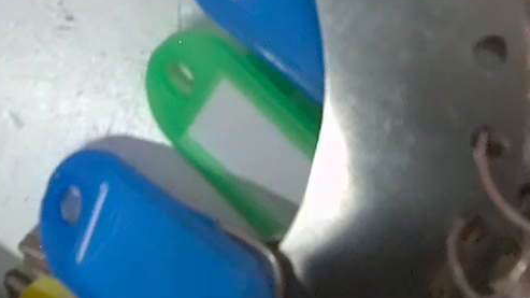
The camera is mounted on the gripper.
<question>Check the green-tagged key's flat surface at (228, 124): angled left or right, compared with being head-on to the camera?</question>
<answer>left</answer>
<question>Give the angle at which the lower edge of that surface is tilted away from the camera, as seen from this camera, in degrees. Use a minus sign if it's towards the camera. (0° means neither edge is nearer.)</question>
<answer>20</answer>
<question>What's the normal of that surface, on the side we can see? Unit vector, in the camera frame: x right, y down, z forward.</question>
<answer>x=-0.28, y=0.35, z=-0.89</answer>
